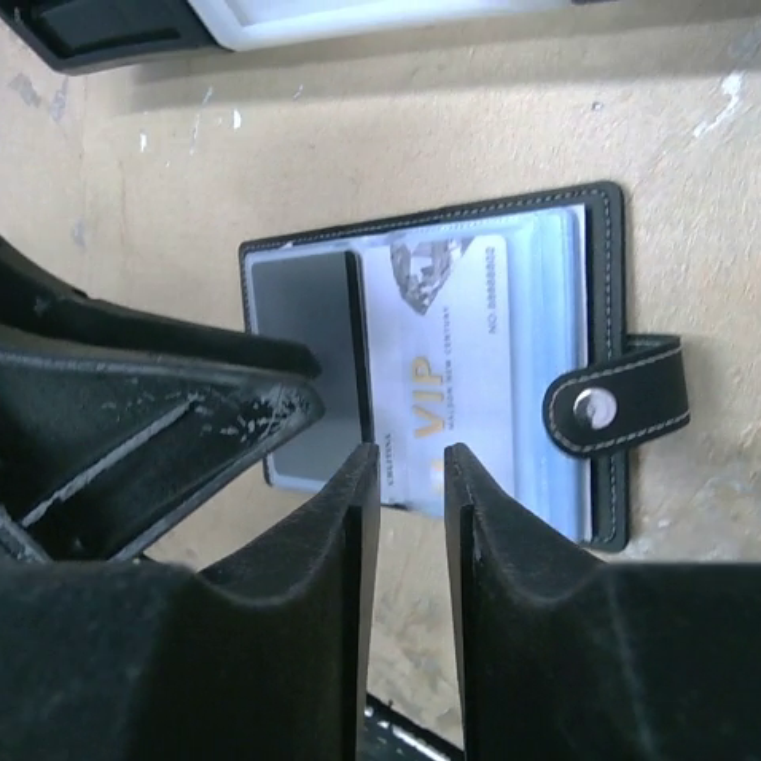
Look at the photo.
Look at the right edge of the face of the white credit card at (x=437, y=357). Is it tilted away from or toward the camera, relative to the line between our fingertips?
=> toward the camera
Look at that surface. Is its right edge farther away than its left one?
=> no
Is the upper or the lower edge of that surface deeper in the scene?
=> the lower edge
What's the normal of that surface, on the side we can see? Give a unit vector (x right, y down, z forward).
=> (-0.66, 0.14, -0.74)
